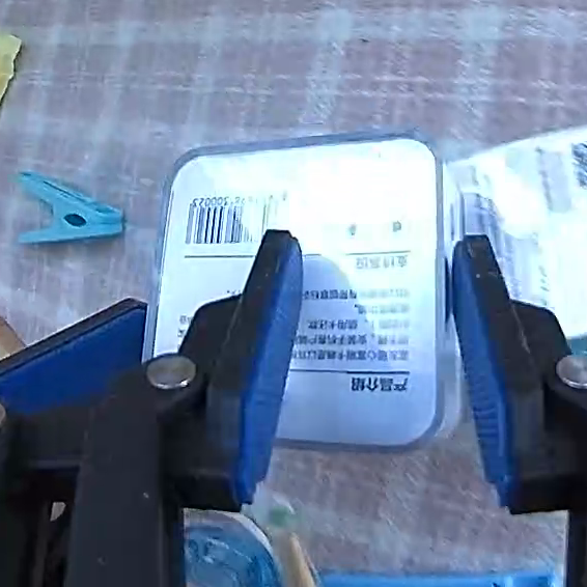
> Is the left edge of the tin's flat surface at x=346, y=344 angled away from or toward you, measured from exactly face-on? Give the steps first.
Normal (right, down, forward): x=-0.43, y=-0.01, z=-0.90
Result: away from me
